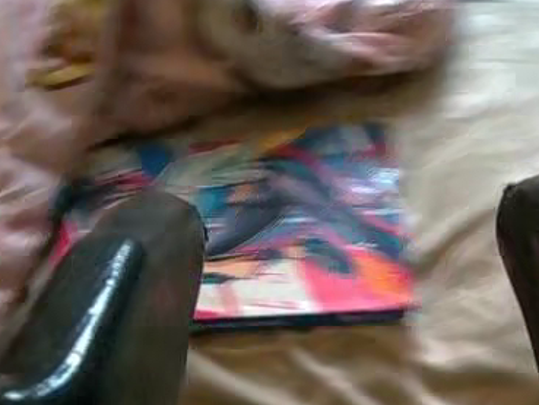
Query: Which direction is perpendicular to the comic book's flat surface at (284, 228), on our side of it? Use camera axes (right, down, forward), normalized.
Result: [-0.06, -0.64, -0.77]
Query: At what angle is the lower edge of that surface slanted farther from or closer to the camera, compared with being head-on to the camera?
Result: Closer to the camera by 37°.
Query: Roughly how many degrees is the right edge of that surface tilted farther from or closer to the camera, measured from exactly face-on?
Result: Closer to the camera by 3°.
